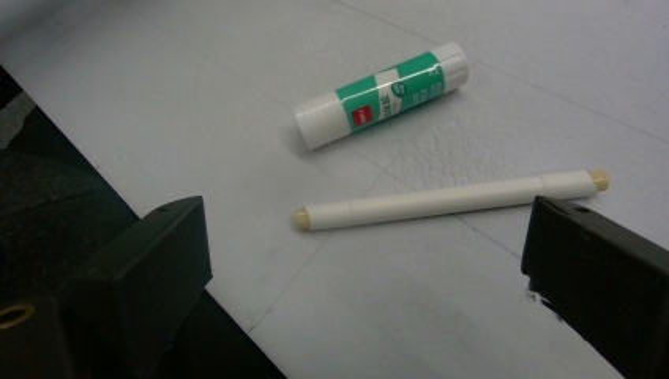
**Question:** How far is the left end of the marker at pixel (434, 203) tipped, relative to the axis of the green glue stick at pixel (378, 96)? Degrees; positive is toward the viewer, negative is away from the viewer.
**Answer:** -6

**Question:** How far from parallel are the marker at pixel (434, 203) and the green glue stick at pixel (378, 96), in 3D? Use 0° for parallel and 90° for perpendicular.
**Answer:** 16°

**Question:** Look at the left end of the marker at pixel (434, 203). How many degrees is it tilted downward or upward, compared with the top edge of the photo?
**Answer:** 7° down

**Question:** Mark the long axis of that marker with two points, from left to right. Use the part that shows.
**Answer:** (295, 221) and (609, 180)

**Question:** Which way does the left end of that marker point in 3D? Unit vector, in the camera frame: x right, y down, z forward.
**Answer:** (-0.98, 0.14, 0.13)

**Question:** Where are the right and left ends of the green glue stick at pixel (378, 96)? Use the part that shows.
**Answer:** (465, 62) and (300, 128)

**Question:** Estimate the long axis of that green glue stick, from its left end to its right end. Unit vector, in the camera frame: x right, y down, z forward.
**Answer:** (0.93, -0.38, 0.00)

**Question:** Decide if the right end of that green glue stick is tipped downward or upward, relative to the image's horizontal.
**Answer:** Up

